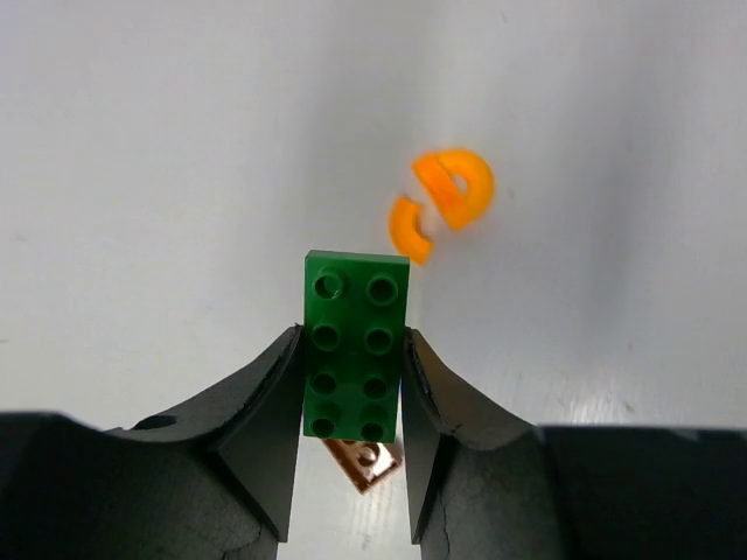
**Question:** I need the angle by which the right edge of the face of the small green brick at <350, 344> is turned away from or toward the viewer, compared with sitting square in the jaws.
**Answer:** away by 1 degree

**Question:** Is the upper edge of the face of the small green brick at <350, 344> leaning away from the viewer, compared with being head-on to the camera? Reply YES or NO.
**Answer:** NO

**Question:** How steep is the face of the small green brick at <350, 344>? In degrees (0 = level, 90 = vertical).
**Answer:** 20 degrees

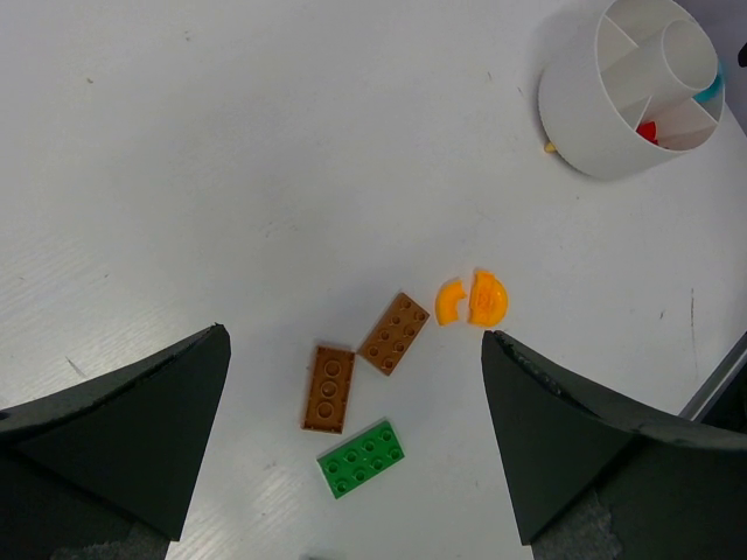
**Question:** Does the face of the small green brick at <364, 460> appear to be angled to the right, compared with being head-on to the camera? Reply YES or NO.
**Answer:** YES

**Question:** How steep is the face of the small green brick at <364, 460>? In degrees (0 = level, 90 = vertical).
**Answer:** 2 degrees

